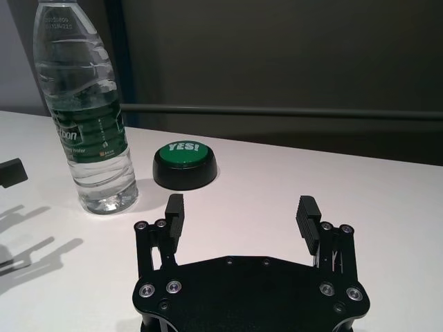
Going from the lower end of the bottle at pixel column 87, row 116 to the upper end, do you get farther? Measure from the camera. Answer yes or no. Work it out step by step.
Ends: upper column 53, row 0; lower column 115, row 212
Axis, lower to upper (right, down, forward): x=-0.03, y=-0.87, z=-0.50
Result: No.
